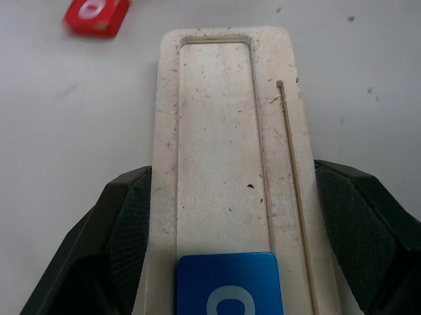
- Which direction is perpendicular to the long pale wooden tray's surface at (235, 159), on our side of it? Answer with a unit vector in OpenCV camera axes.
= (-0.04, -0.36, -0.93)
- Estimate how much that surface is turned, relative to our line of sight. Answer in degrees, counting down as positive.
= -21
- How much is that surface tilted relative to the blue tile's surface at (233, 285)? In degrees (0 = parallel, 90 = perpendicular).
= 3°.
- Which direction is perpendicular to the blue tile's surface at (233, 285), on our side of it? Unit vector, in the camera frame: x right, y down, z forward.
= (-0.01, -0.40, -0.92)
